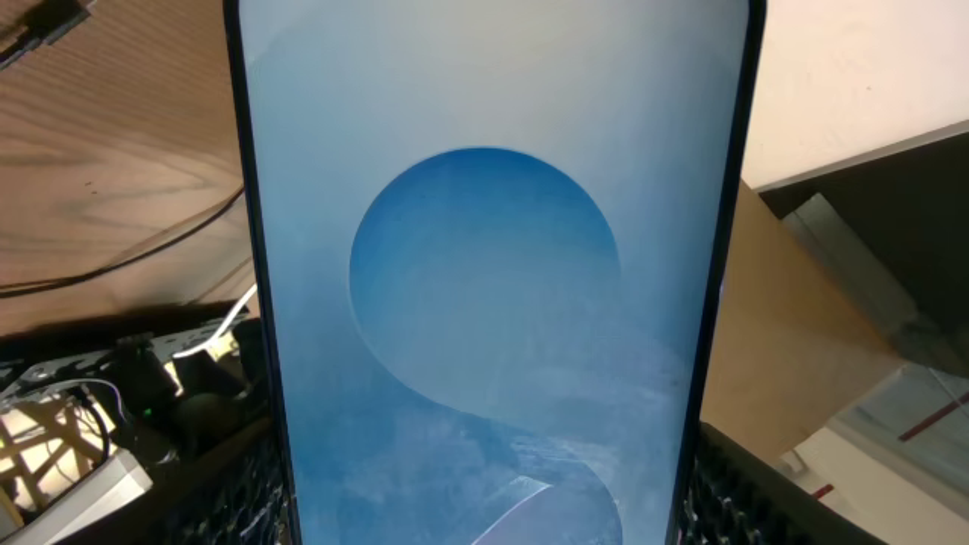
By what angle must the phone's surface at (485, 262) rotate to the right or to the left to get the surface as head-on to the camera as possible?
0°.
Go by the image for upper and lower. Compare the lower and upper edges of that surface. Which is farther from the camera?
The lower edge.
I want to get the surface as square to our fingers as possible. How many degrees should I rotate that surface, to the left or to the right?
0°.
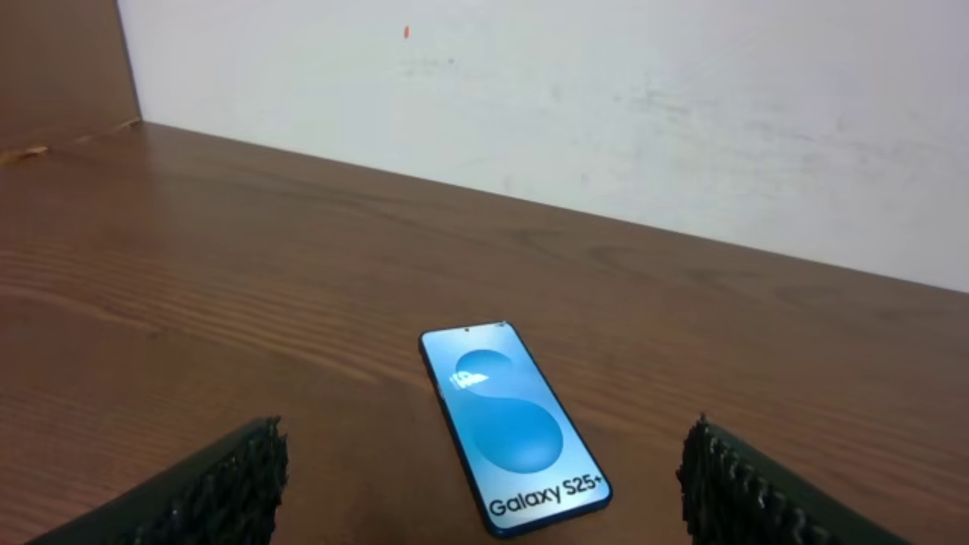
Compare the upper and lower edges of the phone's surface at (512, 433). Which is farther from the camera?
The upper edge.
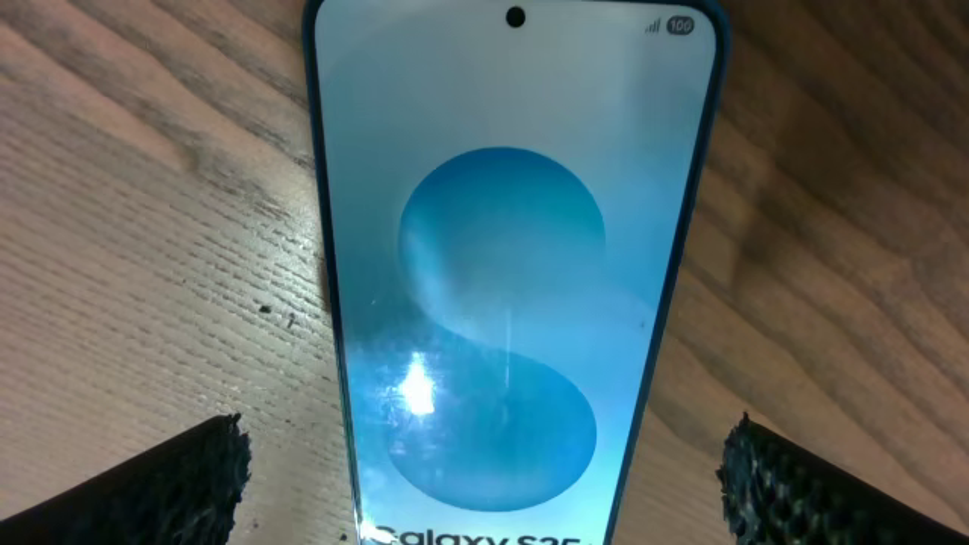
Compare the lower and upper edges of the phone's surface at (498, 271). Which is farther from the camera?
The lower edge.
